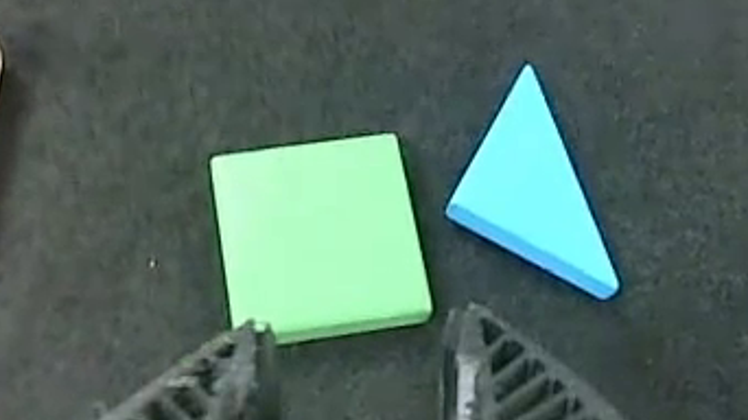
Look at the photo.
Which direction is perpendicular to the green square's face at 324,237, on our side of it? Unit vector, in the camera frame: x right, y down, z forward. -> (0.08, -0.37, -0.92)
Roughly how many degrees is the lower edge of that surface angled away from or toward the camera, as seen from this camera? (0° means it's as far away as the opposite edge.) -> 20° toward.
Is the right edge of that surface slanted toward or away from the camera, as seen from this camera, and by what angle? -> 2° away.
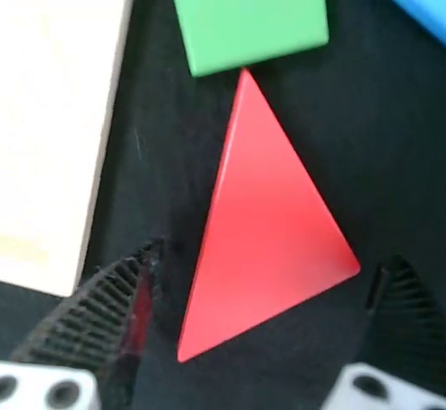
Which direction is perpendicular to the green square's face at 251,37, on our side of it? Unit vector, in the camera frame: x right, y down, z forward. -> (0.04, 0.36, -0.93)
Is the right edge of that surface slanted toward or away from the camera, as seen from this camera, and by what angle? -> 6° away.
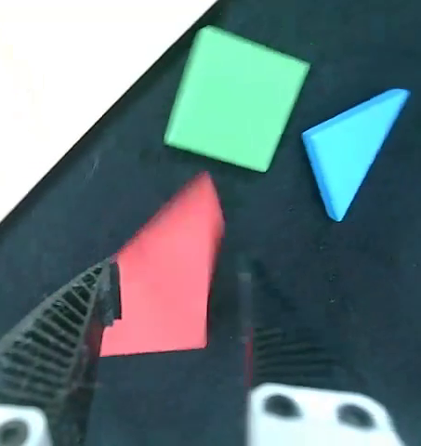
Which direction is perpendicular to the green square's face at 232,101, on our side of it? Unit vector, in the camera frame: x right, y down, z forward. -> (0.24, 0.32, -0.92)
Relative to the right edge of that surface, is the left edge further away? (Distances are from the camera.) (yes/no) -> No.
